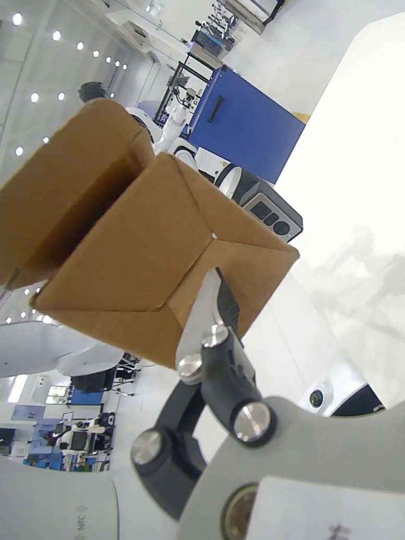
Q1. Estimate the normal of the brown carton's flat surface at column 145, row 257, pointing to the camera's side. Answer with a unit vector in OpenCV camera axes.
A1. (0.29, 0.34, -0.90)

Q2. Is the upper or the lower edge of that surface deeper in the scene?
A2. The lower edge.

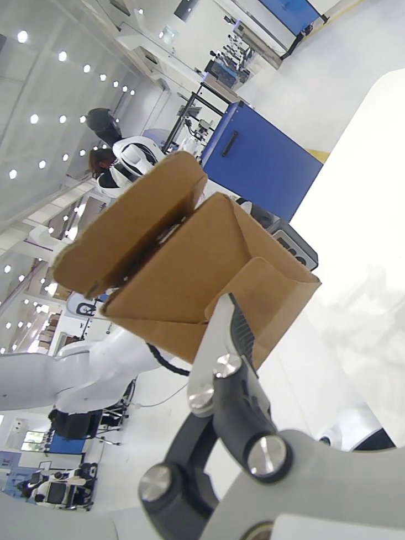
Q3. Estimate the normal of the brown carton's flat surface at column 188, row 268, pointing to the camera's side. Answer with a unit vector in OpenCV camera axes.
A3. (0.19, 0.17, -0.97)

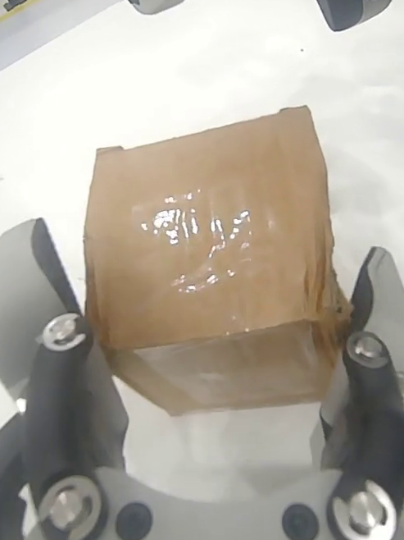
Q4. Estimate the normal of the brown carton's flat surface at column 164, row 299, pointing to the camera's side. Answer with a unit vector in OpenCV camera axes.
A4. (-0.22, -0.31, -0.93)

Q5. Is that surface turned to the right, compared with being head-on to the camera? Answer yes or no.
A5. No.

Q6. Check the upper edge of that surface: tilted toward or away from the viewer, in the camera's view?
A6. Away from the viewer.

